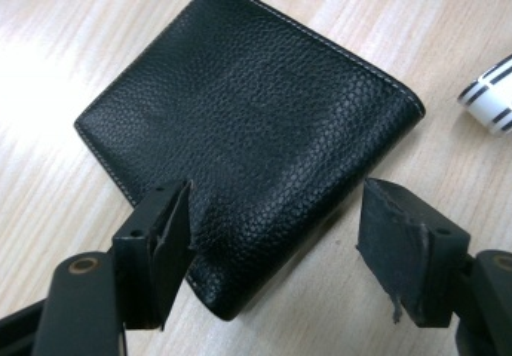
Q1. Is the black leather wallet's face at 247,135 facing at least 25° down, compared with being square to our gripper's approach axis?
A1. No

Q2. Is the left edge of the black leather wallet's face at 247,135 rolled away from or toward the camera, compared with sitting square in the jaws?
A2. Away

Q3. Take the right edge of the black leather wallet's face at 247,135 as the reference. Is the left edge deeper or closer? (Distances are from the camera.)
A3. Deeper

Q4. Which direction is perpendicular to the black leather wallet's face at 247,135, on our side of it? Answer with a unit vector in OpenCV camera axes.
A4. [-0.29, -0.27, -0.92]

